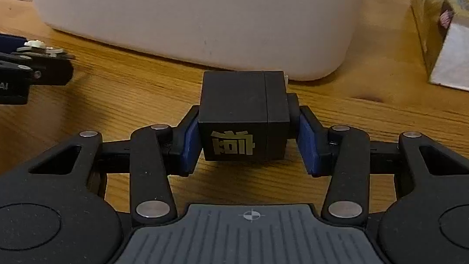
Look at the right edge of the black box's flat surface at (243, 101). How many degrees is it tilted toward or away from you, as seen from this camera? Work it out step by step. Normal (right, down, forward): [-0.02, -0.65, -0.76]
Result: 0°
